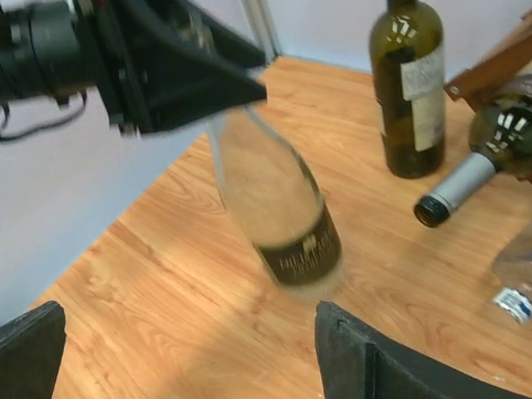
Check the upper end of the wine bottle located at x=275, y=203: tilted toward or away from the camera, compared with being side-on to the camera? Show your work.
Ends: upper x=224, y=110; lower x=326, y=296
Axis, lower to upper (right, down, forward): x=-0.41, y=-0.72, z=-0.57
Result: Toward the camera

